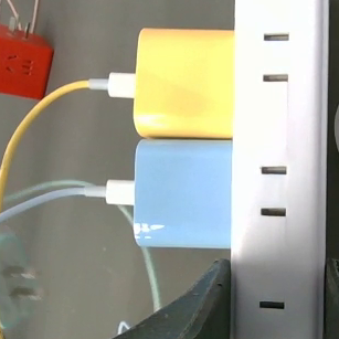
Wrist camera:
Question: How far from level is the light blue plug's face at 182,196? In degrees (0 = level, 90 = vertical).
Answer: 35 deg

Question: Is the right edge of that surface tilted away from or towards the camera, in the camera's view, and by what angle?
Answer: towards by 22 deg

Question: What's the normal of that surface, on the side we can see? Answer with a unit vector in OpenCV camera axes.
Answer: [-0.40, -0.03, -0.92]

